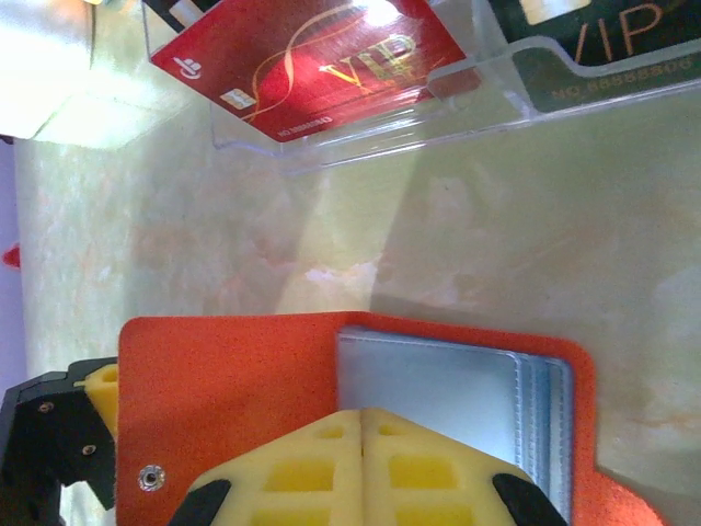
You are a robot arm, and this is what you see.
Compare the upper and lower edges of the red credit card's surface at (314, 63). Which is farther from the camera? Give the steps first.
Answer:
Normal (right, down, forward): x=-0.19, y=0.96, z=-0.22
Result: the lower edge
